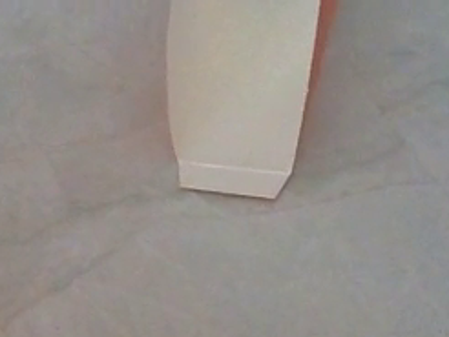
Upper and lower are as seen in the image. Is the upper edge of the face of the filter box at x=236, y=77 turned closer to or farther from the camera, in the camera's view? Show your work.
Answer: Normal (right, down, forward): [-0.20, 0.48, -0.86]
Result: closer
